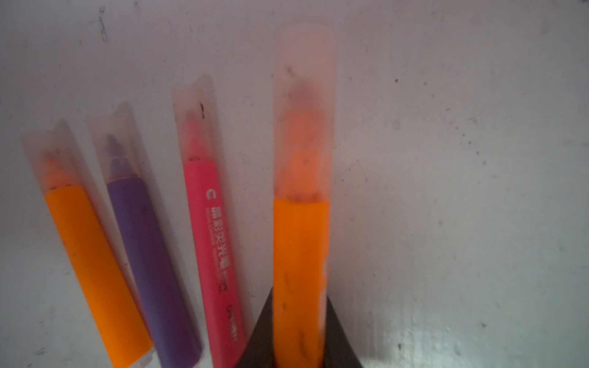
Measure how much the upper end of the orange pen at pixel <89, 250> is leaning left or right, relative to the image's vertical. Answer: Left by 21 deg
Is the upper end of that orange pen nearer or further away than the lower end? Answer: Further away
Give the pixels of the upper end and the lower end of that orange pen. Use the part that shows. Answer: <43, 131> and <133, 364>
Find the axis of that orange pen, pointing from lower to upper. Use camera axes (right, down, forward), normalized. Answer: (-0.51, -0.85, 0.14)
